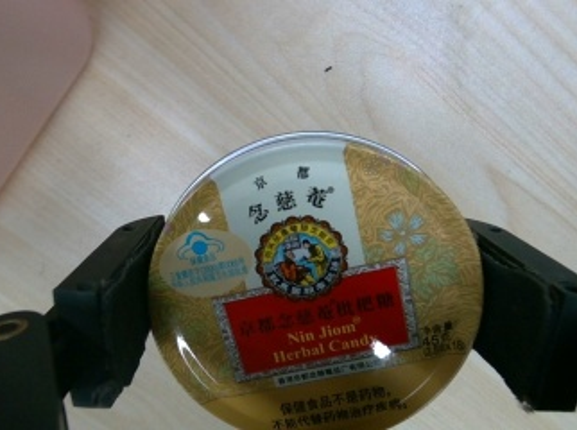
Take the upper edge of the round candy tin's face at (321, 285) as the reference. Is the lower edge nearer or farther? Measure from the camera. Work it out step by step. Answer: Normal (right, down, forward): x=0.04, y=0.23, z=-0.97
Result: farther
